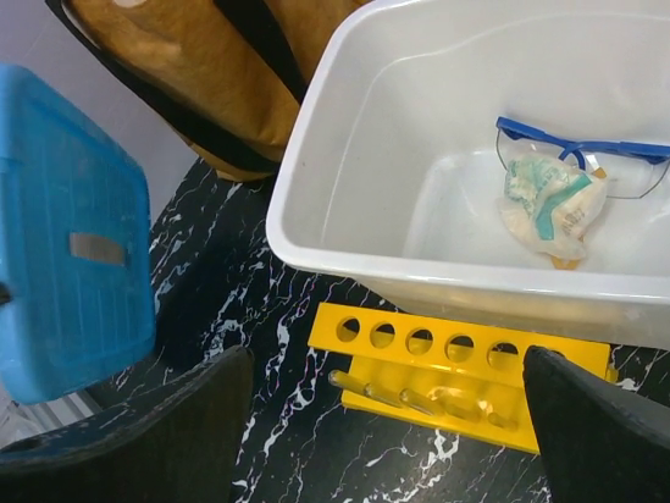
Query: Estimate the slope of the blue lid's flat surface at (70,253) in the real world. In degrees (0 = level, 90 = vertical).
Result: 65°
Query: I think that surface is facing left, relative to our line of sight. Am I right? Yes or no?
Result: no
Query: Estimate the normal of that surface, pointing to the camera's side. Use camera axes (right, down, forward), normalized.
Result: x=0.99, y=-0.07, z=-0.08
